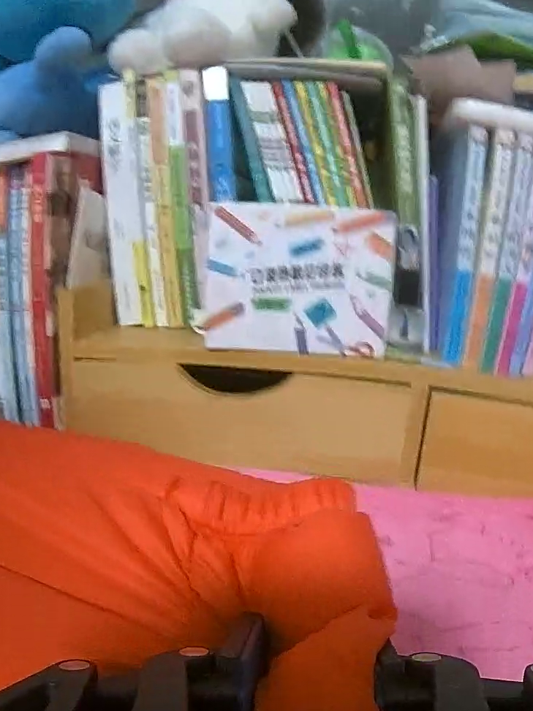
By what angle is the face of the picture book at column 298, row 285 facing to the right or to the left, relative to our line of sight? left by 2 degrees
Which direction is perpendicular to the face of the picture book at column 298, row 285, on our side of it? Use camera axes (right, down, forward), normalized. [-0.09, 0.17, -0.98]
